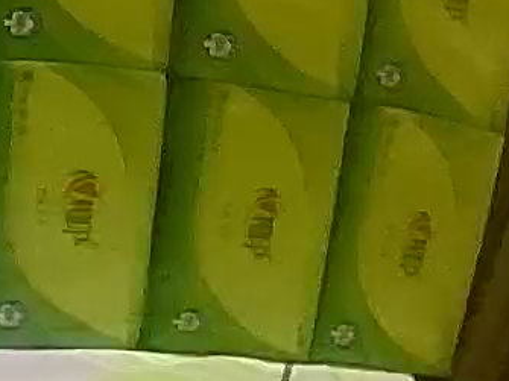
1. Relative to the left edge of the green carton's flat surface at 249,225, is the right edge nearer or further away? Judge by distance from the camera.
further away
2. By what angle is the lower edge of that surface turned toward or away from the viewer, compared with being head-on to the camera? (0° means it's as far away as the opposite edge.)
15° away from the viewer
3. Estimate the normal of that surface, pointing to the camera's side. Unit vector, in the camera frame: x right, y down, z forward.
[0.35, 0.21, -0.91]
